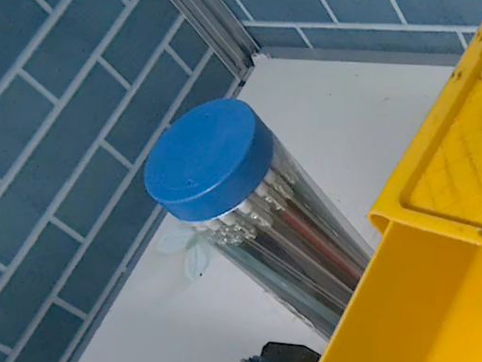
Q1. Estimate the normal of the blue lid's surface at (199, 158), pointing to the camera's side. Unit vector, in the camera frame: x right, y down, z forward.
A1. [-0.58, -0.60, -0.55]

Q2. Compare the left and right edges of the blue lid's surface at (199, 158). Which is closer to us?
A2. right

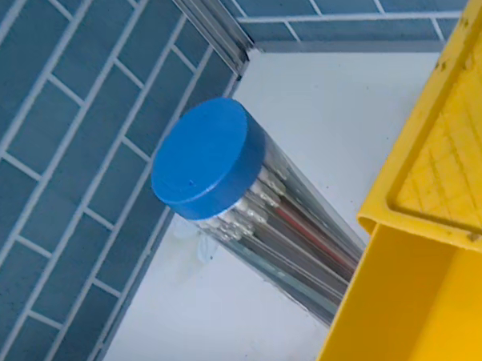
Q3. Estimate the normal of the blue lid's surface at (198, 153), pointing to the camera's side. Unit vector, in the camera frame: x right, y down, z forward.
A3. [-0.61, -0.56, -0.56]

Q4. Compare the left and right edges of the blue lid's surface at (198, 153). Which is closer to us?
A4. right

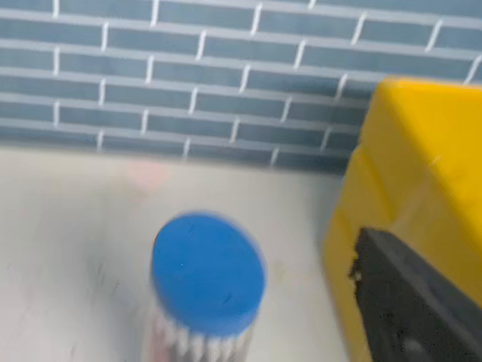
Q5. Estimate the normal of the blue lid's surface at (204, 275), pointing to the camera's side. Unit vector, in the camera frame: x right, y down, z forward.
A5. [0.20, -0.78, -0.60]

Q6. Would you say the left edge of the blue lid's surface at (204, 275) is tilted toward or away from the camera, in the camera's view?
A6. toward

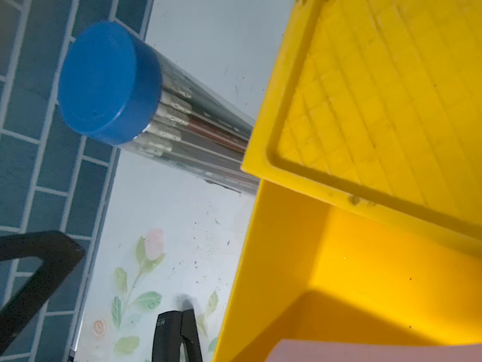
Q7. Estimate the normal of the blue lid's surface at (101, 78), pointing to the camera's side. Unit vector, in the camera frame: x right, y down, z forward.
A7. [-0.67, -0.24, -0.70]

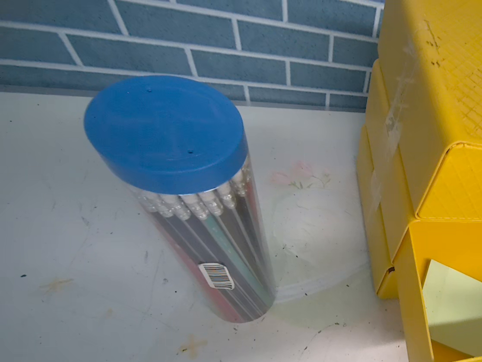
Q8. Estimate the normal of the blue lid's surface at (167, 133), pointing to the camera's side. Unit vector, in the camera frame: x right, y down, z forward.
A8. [-0.11, -0.66, -0.74]

